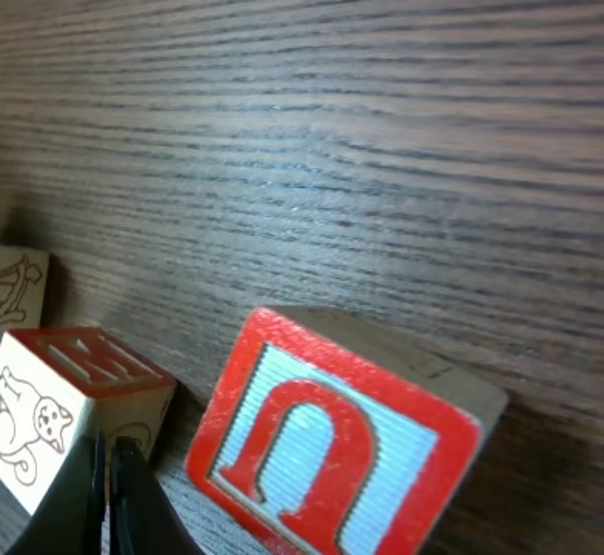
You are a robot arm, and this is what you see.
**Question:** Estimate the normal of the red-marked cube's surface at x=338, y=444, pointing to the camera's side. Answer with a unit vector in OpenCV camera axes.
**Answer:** [-0.43, -0.09, -0.90]

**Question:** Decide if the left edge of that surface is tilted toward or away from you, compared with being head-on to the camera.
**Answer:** Away

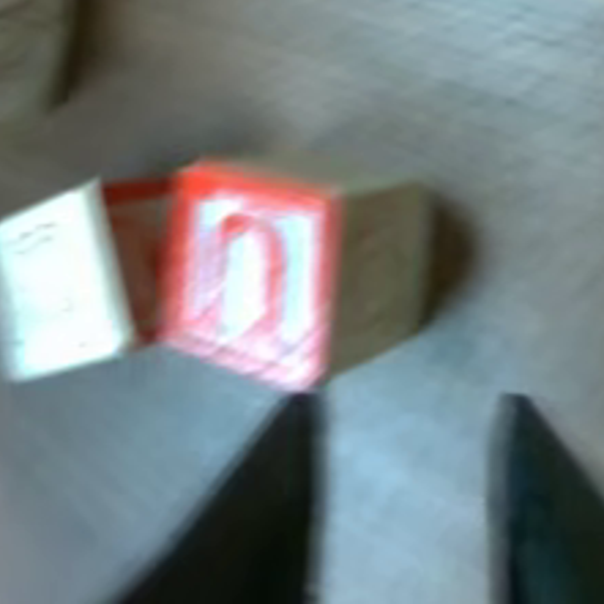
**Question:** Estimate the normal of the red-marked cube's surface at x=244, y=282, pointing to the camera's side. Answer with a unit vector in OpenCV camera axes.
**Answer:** [-0.59, 0.19, -0.78]

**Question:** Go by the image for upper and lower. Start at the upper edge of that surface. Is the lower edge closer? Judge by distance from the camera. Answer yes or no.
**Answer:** No

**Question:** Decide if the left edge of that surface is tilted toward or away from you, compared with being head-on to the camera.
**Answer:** Away

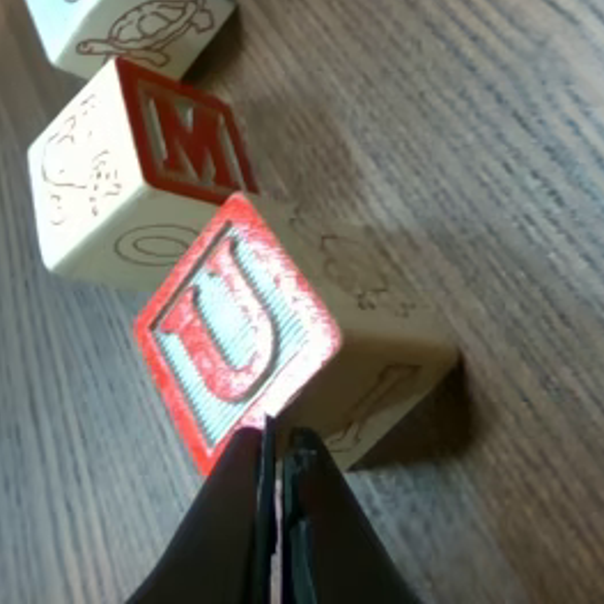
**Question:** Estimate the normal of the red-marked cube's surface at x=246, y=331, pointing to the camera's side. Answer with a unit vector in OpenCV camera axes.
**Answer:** [-0.61, -0.11, -0.78]

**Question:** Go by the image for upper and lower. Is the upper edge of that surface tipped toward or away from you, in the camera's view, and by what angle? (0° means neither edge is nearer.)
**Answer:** Away by 7 degrees

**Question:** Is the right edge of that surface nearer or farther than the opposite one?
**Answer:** Nearer

